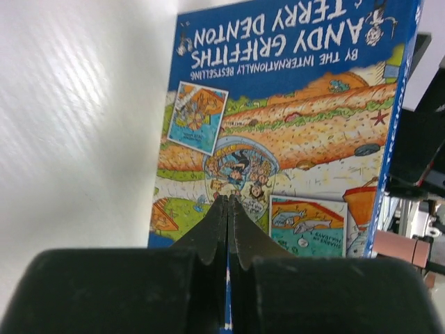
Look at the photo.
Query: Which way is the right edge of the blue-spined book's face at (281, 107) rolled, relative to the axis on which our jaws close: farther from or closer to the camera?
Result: closer to the camera
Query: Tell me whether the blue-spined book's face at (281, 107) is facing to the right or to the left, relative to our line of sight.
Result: to the left
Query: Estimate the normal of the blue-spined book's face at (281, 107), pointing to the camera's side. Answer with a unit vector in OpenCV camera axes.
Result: (-0.49, 0.02, -0.87)
